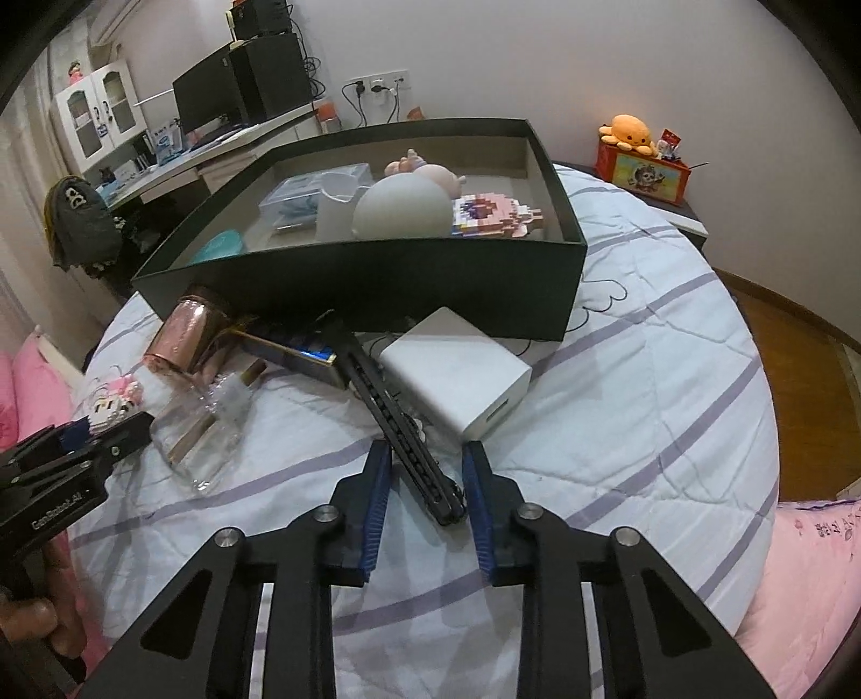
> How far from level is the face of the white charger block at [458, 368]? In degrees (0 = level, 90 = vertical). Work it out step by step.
Normal (right, down, forward): (-0.06, -0.67, -0.74)
Up: (-0.11, -0.63, -0.77)
Result: 4 deg
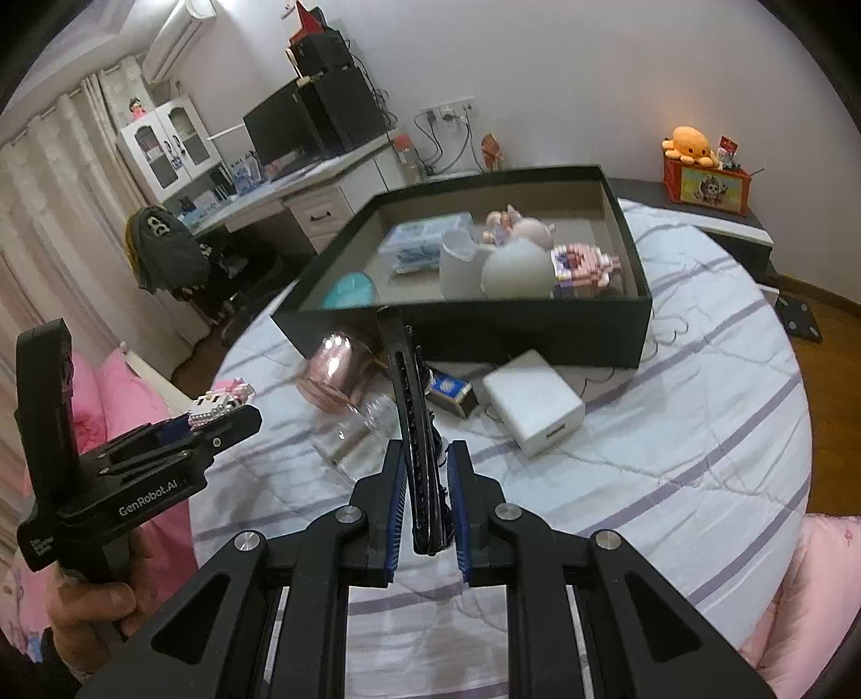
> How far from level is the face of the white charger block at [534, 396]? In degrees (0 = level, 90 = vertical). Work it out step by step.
Normal (right, down, forward): (-0.32, -0.66, -0.68)
Up: (-0.30, -0.67, -0.68)
Result: 1 deg
